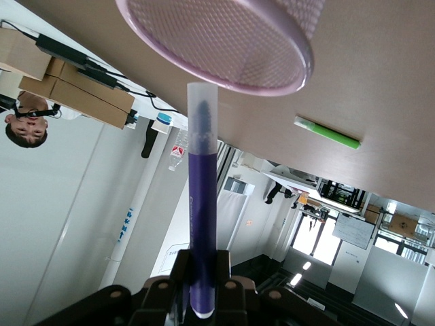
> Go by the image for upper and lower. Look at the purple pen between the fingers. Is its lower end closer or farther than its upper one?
Farther.
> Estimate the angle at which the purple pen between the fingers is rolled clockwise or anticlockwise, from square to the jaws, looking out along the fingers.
2° clockwise.
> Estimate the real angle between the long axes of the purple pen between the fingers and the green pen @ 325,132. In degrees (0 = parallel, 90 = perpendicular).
68°.
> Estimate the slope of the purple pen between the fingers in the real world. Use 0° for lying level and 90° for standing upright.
67°.
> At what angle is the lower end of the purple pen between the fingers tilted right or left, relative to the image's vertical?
0°.
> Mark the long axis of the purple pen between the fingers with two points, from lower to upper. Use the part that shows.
202,318 and 203,83
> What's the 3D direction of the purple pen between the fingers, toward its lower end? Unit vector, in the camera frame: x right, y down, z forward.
(-0.01, 0.99, 0.17)
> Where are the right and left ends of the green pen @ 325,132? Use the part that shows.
359,146 and 294,119
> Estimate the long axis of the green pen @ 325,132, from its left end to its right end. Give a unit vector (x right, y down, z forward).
(0.92, 0.38, 0.01)
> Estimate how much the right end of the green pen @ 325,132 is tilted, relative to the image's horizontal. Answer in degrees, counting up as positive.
-23
